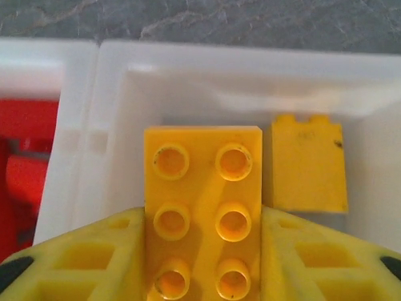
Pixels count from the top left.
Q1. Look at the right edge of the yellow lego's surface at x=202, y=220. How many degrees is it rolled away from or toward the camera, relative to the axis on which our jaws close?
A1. 0°

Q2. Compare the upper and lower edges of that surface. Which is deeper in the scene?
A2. lower

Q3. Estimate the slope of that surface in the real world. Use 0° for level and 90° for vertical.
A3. 13°

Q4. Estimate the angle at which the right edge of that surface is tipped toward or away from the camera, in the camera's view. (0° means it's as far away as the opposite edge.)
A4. 0°

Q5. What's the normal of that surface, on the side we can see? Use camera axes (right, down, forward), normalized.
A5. x=-0.02, y=0.13, z=-0.99

